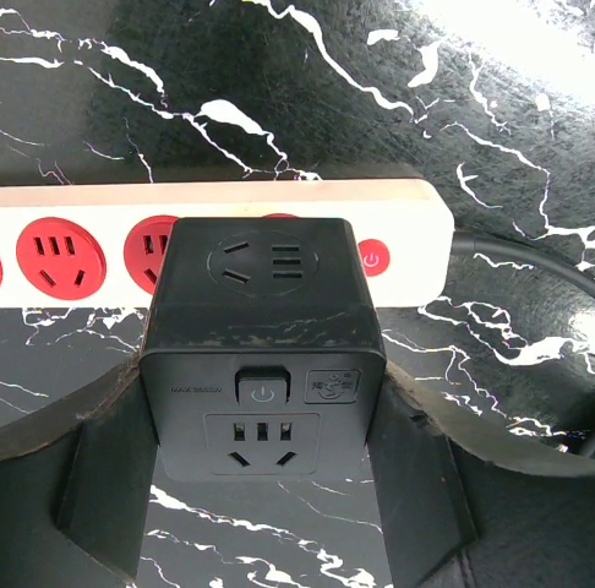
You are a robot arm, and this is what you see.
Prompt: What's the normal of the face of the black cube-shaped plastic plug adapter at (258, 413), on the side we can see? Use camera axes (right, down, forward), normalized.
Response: [0.04, 0.56, -0.82]

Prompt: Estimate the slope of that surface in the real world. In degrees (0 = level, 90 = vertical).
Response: 6°

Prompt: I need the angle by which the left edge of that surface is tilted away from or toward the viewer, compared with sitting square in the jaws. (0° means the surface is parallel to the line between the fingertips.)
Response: 0°

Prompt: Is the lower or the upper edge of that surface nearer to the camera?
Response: upper

